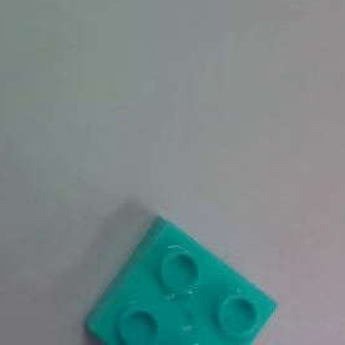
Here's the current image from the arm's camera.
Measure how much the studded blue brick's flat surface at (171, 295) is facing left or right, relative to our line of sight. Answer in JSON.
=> {"direction": "right", "degrees": 7}
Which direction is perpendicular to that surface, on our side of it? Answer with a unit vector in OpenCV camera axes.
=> x=0.12, y=-0.02, z=-0.99
